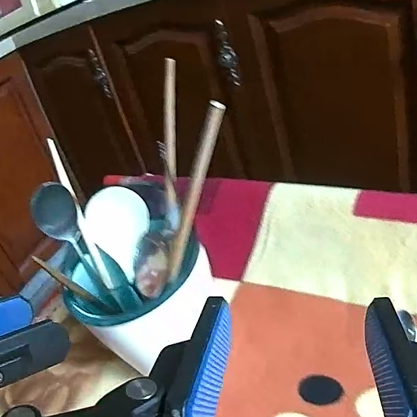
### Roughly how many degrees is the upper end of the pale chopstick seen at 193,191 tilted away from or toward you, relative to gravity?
7° toward

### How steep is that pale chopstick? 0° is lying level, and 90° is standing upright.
57°

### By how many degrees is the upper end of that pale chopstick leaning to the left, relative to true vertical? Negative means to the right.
-32

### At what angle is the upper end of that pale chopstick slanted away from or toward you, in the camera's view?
33° toward

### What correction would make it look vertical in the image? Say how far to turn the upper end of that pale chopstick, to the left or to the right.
turn it 15° left

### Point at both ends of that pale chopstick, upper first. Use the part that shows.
220,102 and 171,282

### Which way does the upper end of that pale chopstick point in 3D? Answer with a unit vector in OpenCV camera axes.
(0.24, -0.81, -0.54)

